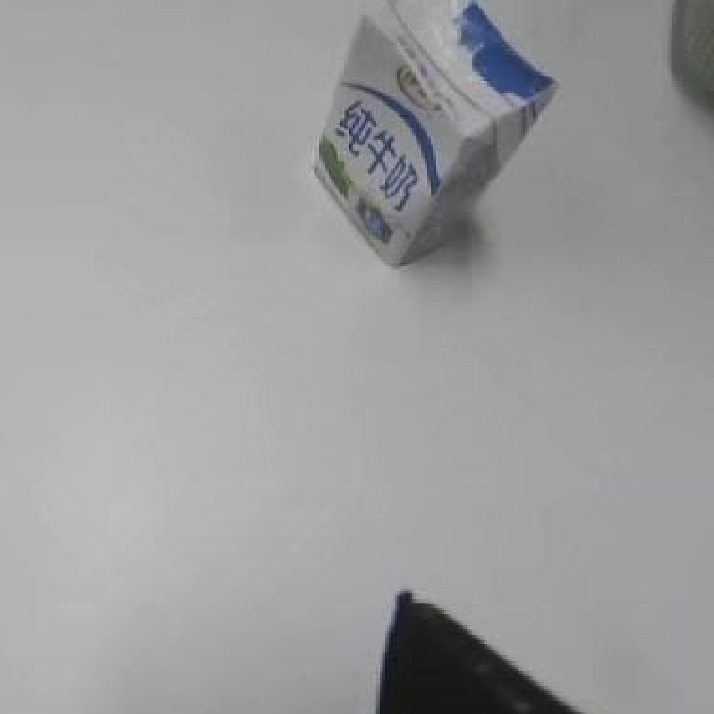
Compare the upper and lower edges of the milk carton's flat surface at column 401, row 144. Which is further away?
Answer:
The lower edge
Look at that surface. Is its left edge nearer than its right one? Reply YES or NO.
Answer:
NO
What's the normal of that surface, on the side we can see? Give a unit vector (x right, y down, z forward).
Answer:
[-0.78, 0.48, -0.40]
